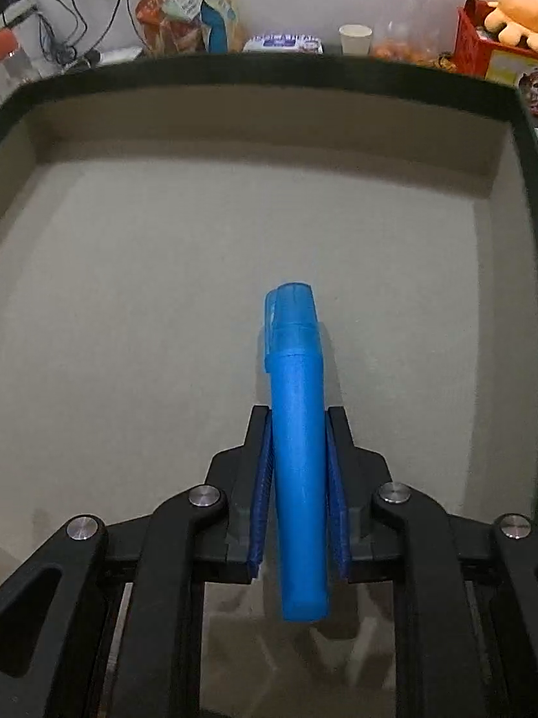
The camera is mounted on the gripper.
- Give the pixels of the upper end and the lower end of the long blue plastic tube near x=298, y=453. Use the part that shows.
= x=290, y=283 and x=306, y=621
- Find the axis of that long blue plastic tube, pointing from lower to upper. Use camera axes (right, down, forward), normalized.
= [-0.02, -0.94, 0.34]
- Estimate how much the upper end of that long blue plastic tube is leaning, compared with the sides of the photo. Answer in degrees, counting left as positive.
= 3
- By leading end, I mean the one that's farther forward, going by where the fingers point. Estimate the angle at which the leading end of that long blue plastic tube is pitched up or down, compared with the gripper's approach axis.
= 50° up
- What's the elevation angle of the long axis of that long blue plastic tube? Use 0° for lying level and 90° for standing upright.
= 1°
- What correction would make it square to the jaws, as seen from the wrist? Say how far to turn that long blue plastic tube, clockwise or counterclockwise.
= turn it 3° clockwise
